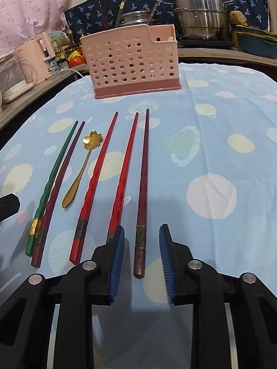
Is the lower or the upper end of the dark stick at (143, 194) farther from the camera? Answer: the upper end
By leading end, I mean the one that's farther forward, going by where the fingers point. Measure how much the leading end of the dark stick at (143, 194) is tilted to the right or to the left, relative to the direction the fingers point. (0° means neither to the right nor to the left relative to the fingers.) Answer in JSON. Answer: {"direction": "right", "degrees": 3}
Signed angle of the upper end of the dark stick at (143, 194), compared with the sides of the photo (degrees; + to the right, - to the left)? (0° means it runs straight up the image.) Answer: 3
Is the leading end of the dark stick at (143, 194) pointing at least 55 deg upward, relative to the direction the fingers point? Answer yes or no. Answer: no
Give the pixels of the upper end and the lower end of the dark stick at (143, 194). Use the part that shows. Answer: (147, 109) and (138, 279)
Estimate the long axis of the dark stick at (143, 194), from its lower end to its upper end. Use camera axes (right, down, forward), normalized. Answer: x=0.06, y=-0.76, z=0.65
